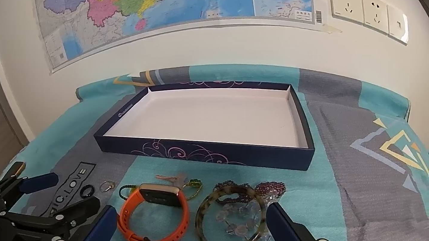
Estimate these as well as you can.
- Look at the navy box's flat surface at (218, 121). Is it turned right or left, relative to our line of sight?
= left
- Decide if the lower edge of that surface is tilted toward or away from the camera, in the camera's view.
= toward the camera
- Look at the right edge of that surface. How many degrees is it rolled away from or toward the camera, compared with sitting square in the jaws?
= toward the camera by 10°
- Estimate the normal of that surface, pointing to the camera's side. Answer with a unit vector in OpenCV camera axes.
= [-0.09, -0.84, -0.54]
